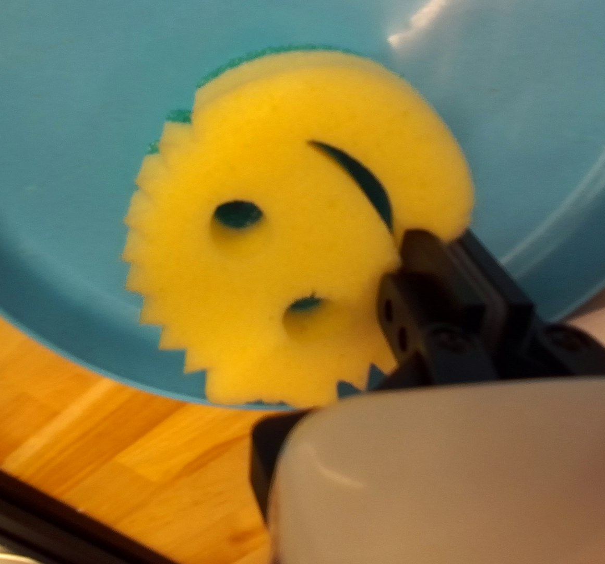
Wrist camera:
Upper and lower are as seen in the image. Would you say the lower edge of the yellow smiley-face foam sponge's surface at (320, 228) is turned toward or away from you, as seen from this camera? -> Away from me
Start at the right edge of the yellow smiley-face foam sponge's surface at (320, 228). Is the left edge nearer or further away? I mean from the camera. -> Nearer
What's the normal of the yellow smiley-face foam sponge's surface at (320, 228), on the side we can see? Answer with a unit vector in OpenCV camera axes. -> (0.11, 0.45, -0.89)
